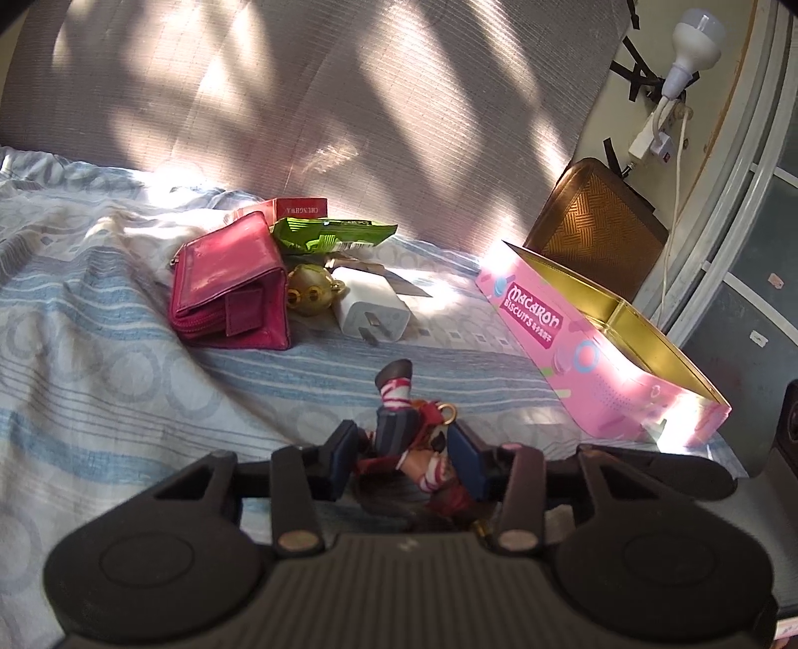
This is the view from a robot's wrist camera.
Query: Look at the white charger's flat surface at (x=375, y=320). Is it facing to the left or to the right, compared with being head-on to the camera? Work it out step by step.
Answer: Normal (right, down, forward): (0.39, 0.46, -0.80)
Result: to the right
